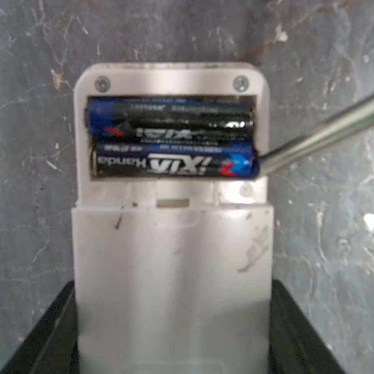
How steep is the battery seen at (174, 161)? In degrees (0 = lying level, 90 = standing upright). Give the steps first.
Ends: right (257, 161); left (91, 160)
Axis, left to right (right, down, forward): x=1.00, y=0.01, z=0.03
Up: x=-0.23, y=0.30, z=-0.93
Result: 15 deg
